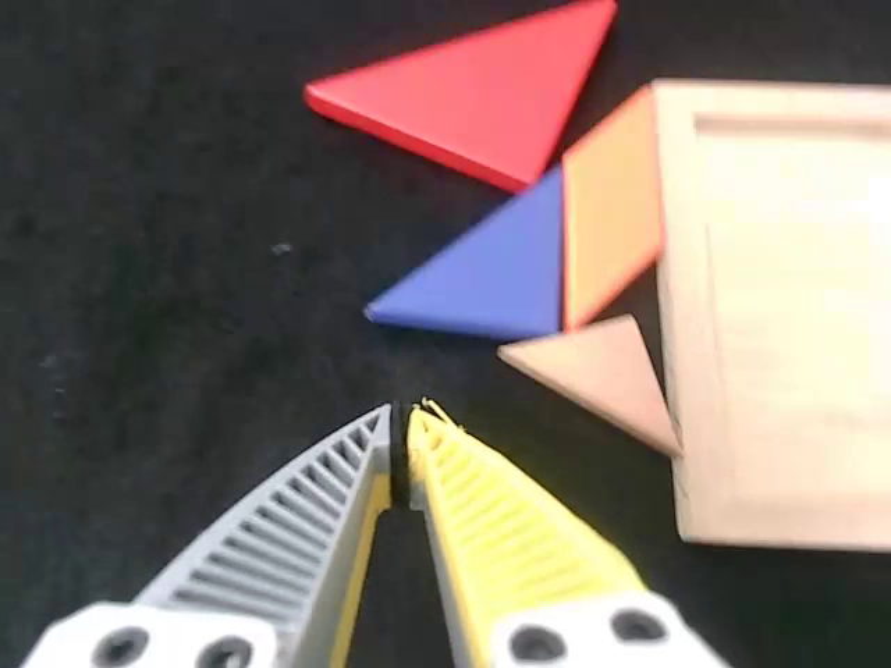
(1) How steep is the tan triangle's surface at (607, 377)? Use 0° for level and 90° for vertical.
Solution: 2 degrees
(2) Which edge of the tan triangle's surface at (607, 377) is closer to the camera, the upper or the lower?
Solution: lower
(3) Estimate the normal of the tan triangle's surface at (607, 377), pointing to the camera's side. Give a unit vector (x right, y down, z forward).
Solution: (0.01, -0.25, -0.97)
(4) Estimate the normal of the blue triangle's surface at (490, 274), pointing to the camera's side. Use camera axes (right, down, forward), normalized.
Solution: (0.05, -0.28, -0.96)
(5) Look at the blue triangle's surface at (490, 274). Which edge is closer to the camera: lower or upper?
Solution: lower
